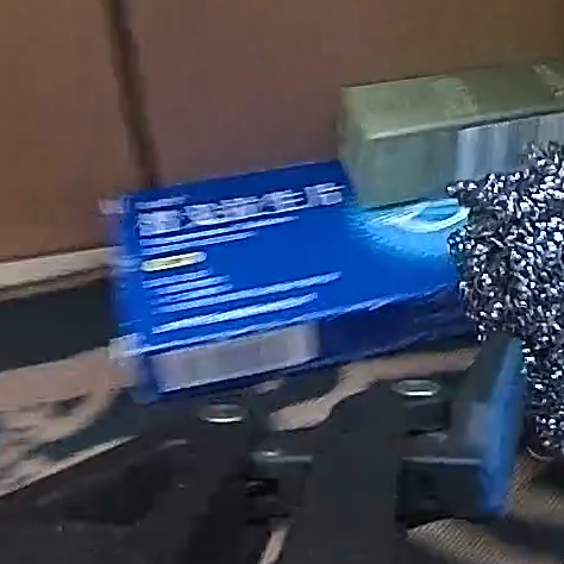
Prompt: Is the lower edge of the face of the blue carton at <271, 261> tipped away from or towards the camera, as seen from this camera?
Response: towards

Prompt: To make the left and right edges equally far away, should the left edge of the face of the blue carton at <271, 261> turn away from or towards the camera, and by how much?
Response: turn it 6 deg towards the camera

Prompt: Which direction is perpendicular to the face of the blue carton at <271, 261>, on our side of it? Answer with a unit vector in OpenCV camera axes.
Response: [-0.07, -0.70, -0.71]

